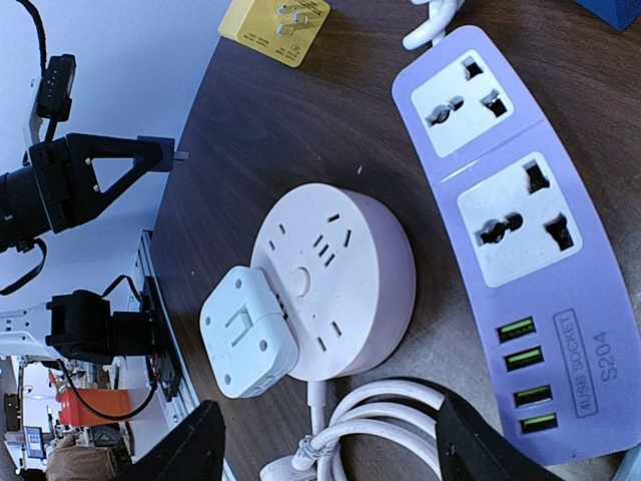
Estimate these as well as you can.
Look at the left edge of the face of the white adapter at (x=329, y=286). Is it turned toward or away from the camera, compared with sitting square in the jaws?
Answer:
away
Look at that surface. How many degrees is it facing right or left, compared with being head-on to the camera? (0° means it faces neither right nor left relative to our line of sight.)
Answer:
46° left
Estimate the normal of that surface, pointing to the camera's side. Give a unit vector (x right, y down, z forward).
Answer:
[-0.73, -0.11, -0.67]
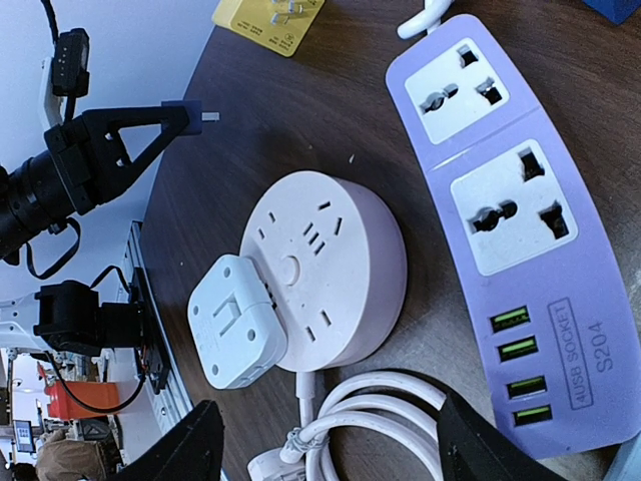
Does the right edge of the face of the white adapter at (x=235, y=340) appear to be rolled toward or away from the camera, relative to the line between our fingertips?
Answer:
toward
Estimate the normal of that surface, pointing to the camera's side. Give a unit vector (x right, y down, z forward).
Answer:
[-0.60, -0.24, -0.76]
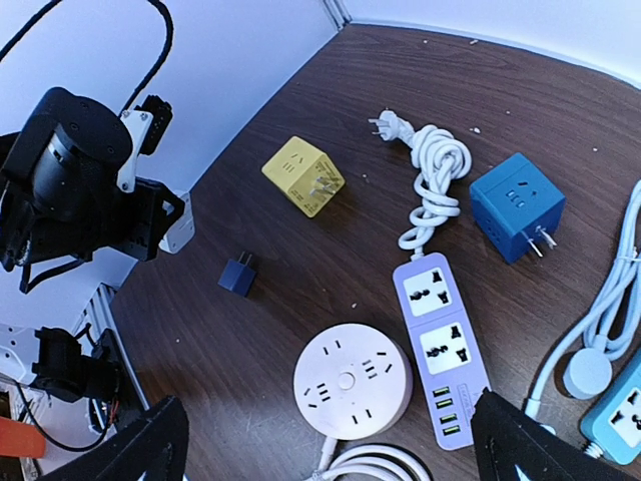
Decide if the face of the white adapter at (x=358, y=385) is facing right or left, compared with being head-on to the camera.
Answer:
left
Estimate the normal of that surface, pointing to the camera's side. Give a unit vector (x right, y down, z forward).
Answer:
[-0.43, -0.42, -0.79]
